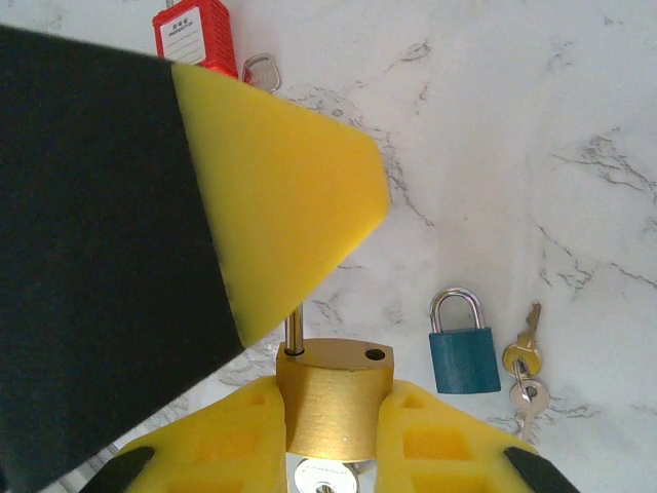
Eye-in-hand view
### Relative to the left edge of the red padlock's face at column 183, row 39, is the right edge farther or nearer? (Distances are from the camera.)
Nearer.

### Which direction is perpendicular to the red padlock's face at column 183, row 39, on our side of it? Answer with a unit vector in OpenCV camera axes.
(-0.38, -0.04, -0.92)

